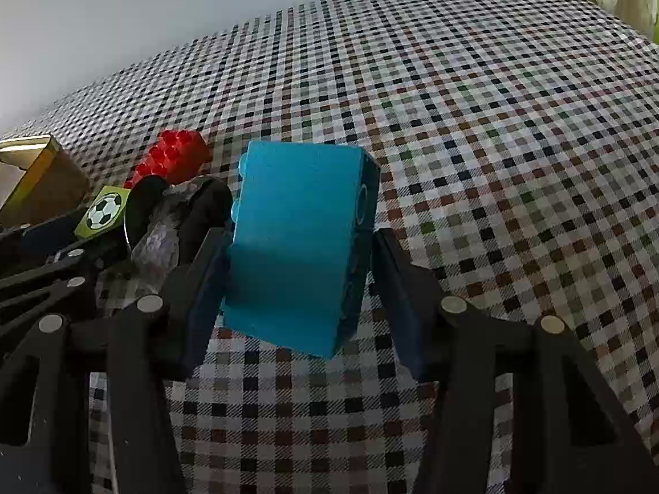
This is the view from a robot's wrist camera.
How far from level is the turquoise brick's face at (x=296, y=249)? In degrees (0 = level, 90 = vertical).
34°
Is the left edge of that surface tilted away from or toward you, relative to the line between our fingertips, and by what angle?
away by 21°
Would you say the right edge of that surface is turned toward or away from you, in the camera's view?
toward
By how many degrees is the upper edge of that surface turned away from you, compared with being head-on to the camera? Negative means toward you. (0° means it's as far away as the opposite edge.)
-5
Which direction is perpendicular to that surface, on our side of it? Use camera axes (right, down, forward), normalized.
(-0.27, 0.07, -0.96)
